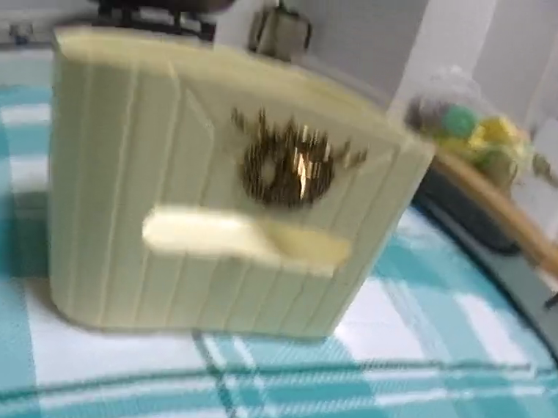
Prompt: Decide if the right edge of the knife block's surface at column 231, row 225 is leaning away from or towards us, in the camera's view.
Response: away

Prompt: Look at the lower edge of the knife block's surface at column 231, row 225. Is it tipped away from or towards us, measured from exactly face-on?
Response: away

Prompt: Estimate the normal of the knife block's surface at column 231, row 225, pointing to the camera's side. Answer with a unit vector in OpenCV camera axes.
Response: (0.36, 0.50, -0.79)

